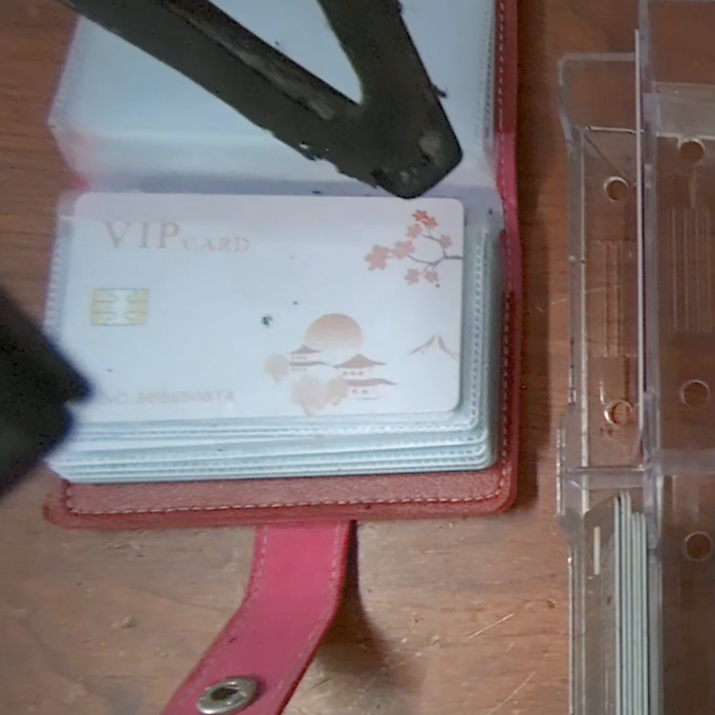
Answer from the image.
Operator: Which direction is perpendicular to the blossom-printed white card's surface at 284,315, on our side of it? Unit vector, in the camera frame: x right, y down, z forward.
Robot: [-0.49, -0.27, -0.83]
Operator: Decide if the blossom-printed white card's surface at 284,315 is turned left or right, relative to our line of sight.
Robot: Left
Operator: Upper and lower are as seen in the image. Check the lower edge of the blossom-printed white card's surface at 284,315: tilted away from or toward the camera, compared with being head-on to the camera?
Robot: Toward
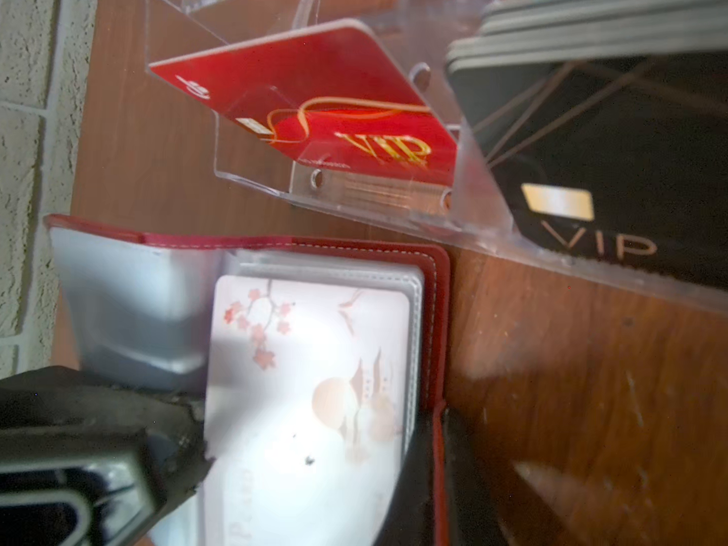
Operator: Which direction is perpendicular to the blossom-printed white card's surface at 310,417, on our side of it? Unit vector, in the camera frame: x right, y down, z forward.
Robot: [-0.47, 0.07, -0.88]
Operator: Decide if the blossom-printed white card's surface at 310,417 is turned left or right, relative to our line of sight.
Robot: Left
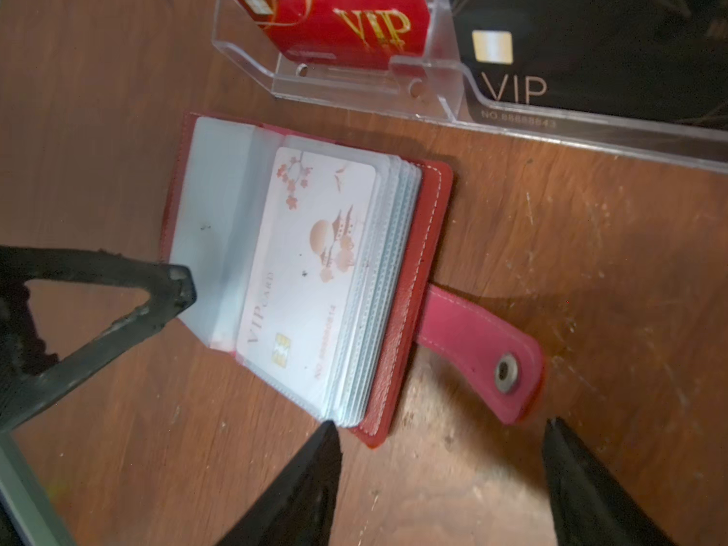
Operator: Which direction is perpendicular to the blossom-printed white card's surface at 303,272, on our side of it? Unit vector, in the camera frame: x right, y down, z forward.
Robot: [-0.62, 0.00, -0.79]
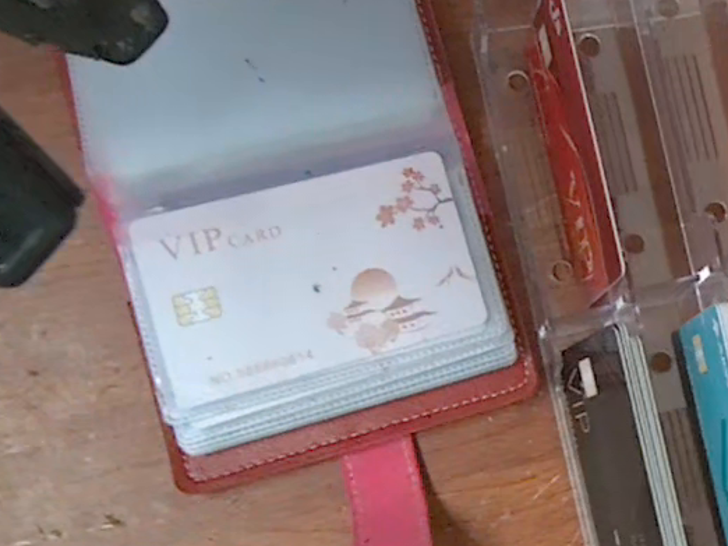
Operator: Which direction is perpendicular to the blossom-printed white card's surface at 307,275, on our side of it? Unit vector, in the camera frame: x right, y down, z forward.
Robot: [-0.25, -0.21, -0.95]
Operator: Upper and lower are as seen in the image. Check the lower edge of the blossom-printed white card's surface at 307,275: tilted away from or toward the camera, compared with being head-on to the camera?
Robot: Toward
